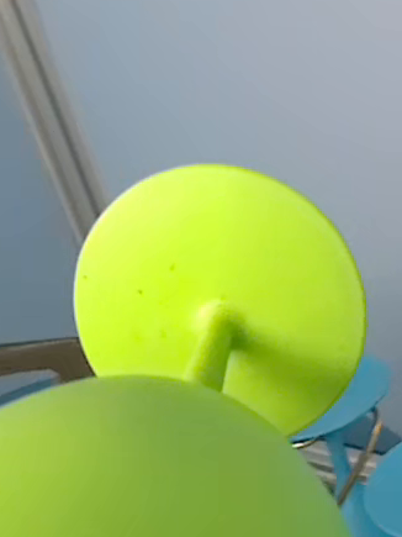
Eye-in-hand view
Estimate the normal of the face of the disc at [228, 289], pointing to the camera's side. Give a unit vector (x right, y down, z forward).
x=-0.31, y=0.20, z=-0.93

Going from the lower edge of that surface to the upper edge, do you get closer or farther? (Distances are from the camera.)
closer

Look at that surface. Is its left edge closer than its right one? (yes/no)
no

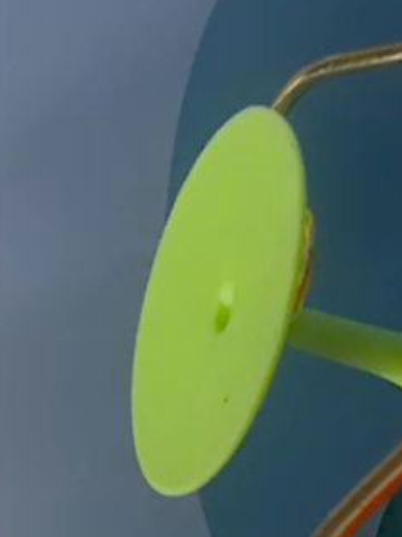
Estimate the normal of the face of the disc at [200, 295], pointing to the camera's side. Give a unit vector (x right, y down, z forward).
x=-0.90, y=-0.26, z=-0.35

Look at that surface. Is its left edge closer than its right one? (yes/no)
no

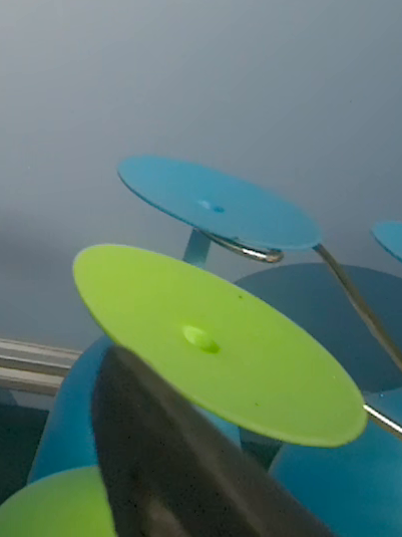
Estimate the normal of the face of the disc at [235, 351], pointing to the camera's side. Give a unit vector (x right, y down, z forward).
x=0.37, y=-0.85, z=-0.38

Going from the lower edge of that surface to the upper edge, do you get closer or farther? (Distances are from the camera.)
farther

